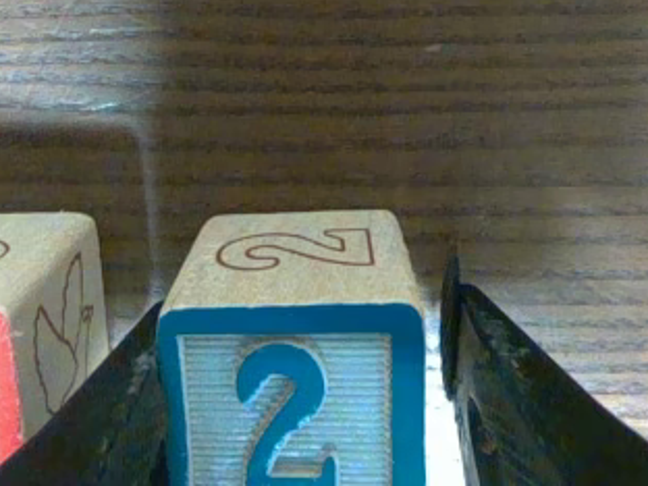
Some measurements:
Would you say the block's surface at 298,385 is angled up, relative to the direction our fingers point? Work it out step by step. Normal (right, down, forward): [0.04, 0.35, -0.94]
Fingers: [-0.02, -0.58, 0.81]
Result: yes
